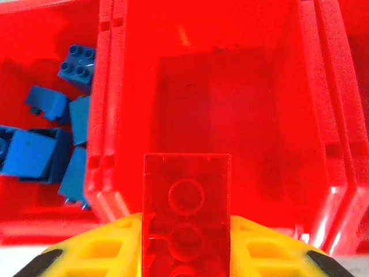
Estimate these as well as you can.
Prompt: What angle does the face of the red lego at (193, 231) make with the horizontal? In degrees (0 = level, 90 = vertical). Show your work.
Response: Normal (right, down, forward): (-0.14, -0.19, -0.97)
Up: (-0.17, -0.23, -0.96)
Result: 3°

